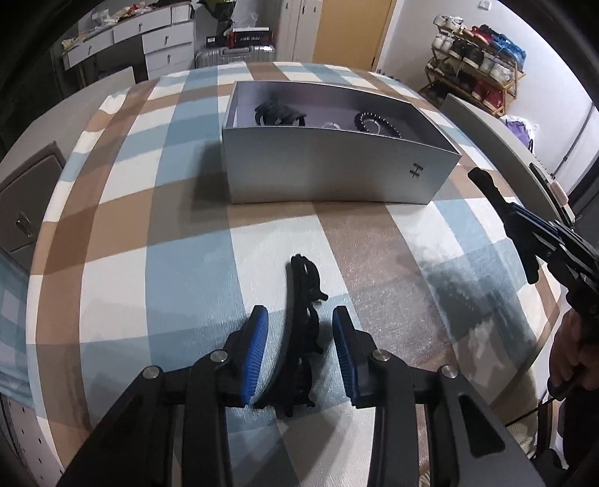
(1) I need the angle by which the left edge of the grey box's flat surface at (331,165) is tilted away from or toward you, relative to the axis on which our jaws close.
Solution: toward by 8°
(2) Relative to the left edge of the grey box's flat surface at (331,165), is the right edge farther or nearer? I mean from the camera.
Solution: farther
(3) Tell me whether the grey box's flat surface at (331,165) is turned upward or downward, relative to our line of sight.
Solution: down
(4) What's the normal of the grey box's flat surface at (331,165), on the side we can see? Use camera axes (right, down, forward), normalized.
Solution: (0.14, 0.83, -0.53)
